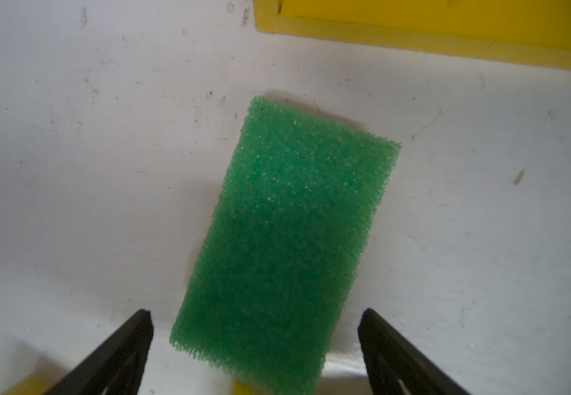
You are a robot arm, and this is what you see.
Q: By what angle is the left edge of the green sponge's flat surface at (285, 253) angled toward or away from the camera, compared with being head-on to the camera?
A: 4 degrees toward the camera
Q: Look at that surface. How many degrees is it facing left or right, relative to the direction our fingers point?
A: 5 degrees left
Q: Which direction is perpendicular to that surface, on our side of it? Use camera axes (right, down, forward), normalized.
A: [0.07, 0.00, -1.00]
